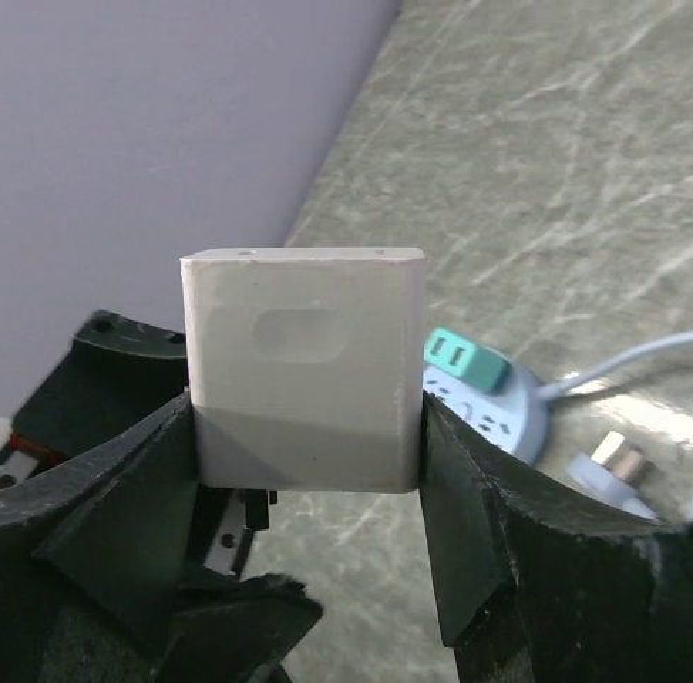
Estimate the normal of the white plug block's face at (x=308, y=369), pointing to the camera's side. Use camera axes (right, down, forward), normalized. (-0.06, 0.25, -0.97)
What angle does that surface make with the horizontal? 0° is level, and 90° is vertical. 55°
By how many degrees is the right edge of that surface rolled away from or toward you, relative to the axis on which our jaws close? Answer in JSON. {"direction": "toward", "degrees": 5}
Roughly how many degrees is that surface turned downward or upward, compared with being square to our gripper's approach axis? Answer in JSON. {"direction": "up", "degrees": 36}
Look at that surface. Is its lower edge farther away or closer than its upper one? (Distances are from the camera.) Farther away
